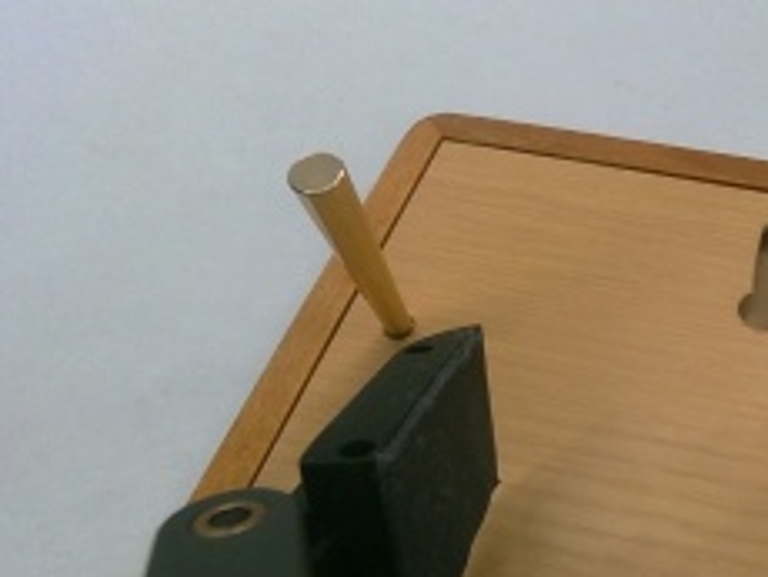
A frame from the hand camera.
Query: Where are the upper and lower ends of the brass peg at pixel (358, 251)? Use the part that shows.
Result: (307, 156) and (405, 338)
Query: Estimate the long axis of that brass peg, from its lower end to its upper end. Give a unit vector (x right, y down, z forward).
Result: (-0.26, -0.54, -0.80)
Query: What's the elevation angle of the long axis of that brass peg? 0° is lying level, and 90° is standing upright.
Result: 82 deg
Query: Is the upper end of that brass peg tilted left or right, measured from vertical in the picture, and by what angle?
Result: Left by 28 deg
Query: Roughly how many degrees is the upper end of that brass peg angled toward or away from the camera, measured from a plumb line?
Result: Toward by 8 deg
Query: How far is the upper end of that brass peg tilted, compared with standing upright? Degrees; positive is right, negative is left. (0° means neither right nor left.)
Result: -3
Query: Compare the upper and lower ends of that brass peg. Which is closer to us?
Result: Upper
